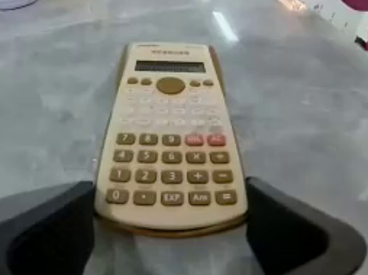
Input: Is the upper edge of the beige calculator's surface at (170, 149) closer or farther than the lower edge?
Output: Farther.
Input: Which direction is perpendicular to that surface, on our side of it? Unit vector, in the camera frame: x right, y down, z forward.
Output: [0.10, -0.58, -0.81]
